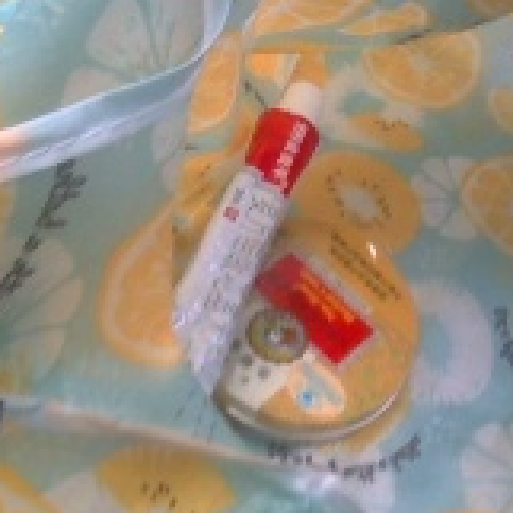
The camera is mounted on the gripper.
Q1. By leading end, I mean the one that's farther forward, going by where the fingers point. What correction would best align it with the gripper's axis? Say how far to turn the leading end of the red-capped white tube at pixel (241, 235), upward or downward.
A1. turn it 50 degrees down

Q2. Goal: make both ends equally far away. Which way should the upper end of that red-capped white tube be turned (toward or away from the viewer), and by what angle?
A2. turn it 30 degrees toward the viewer

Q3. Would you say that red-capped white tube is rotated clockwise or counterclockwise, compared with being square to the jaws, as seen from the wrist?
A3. CW

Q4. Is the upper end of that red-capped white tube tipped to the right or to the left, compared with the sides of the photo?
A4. right

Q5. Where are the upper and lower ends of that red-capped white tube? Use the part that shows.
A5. (308, 86) and (177, 377)

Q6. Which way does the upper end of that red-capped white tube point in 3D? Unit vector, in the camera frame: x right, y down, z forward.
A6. [0.36, -0.82, 0.45]

